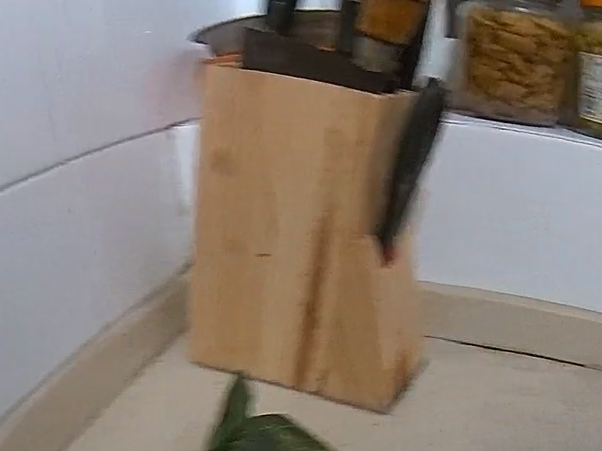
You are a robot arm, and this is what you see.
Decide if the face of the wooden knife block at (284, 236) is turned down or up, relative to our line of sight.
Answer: down
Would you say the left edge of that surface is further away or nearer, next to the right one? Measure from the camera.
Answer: further away
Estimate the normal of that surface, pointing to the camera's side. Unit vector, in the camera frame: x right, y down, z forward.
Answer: (-0.48, 0.28, -0.83)
